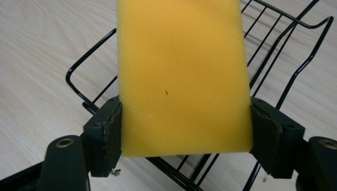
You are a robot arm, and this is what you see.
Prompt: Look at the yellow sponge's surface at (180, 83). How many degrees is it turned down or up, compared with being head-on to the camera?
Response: Up by 7 deg

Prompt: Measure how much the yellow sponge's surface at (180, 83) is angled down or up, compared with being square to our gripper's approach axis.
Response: Up by 22 deg

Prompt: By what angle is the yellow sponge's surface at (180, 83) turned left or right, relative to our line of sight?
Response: Right by 4 deg

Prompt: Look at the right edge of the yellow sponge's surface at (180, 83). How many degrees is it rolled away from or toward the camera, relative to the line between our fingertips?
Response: 0 deg

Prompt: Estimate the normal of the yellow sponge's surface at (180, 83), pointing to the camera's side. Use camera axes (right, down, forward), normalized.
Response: (0.00, -0.06, -1.00)

